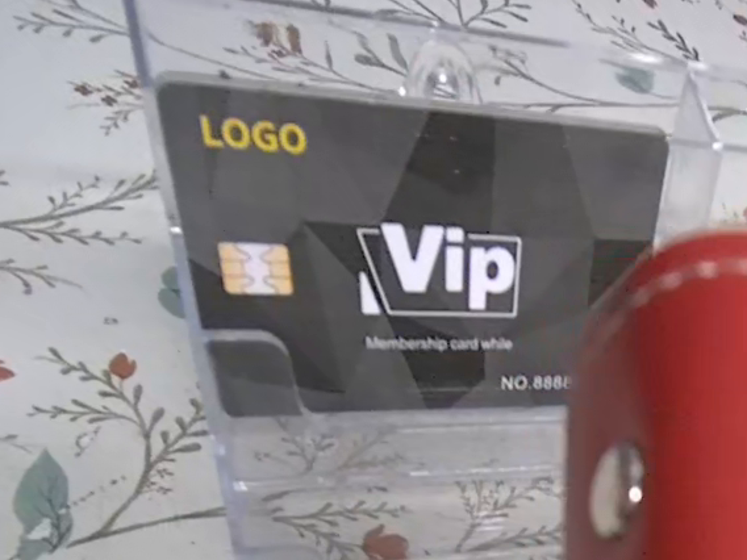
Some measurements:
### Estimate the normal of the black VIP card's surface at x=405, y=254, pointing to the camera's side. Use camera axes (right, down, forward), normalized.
x=0.12, y=0.42, z=-0.90

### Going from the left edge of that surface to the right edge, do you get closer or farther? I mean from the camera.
farther

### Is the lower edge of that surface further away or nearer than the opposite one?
further away

